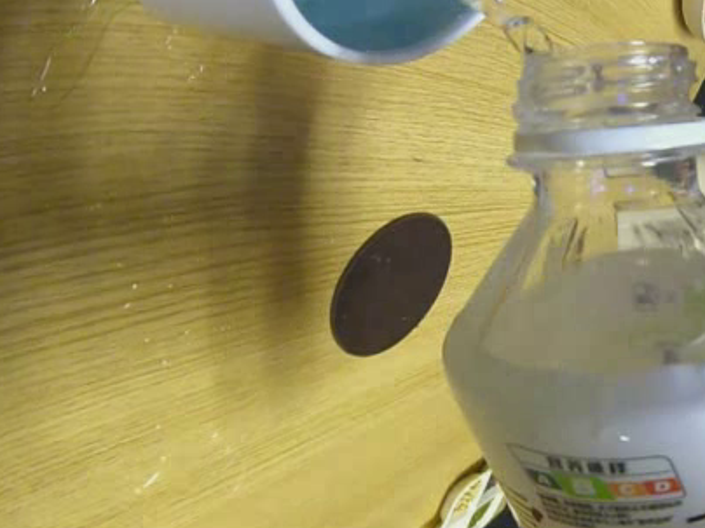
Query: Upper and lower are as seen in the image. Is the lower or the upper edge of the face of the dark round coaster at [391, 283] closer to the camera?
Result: upper
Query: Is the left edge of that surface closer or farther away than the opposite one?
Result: closer
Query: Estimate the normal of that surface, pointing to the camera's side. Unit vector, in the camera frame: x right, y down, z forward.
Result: (0.64, 0.41, -0.65)
